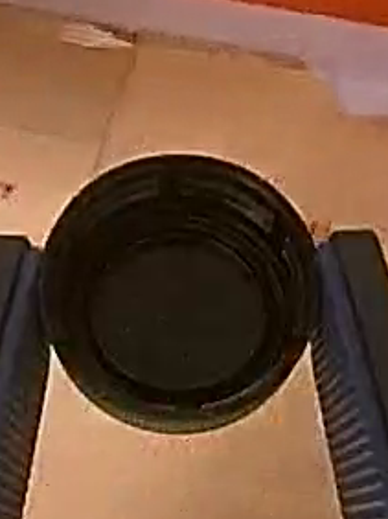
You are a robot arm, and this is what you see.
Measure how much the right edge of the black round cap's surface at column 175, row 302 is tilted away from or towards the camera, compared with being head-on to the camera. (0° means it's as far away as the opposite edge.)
8° towards.
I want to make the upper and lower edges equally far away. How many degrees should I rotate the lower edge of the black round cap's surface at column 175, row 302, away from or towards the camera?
Turn it 6° towards the camera.
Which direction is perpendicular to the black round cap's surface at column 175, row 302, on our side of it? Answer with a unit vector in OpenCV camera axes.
[-0.12, 0.06, -0.99]
